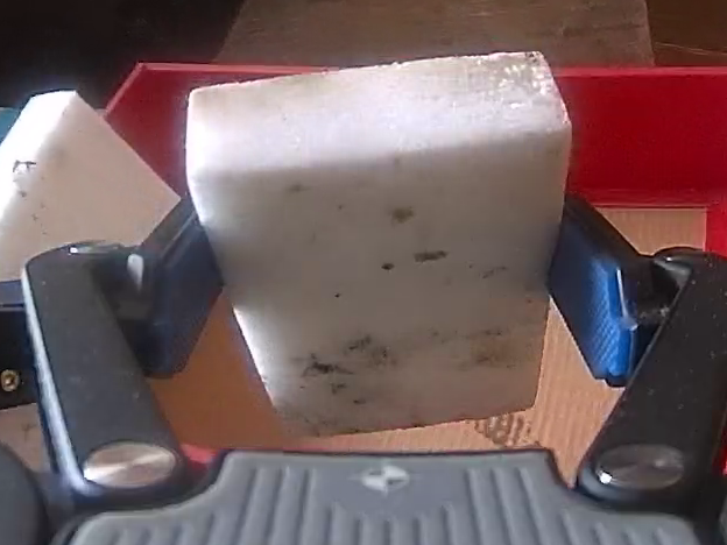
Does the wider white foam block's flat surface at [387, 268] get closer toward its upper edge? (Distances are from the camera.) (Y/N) Y
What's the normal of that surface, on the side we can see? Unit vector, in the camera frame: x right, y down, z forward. (0.05, 0.72, -0.69)
